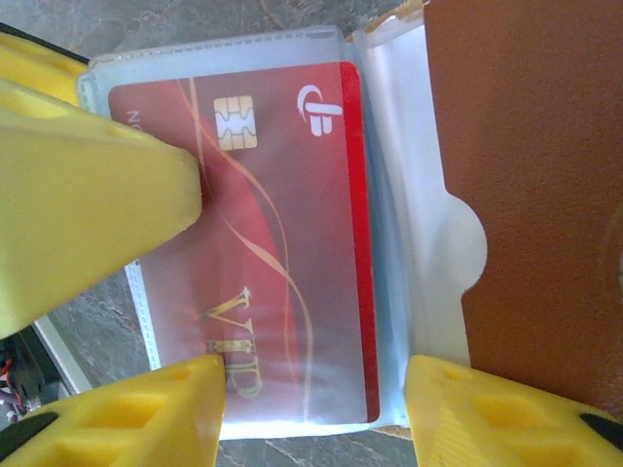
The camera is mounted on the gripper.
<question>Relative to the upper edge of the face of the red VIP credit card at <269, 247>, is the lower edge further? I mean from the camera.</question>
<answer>Yes.</answer>
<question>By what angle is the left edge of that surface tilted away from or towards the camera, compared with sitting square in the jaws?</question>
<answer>Away from the camera by 3°.</answer>
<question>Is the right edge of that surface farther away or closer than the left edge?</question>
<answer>Closer.</answer>
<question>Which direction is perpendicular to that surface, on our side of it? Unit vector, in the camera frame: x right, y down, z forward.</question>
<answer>(-0.07, 0.22, -0.97)</answer>
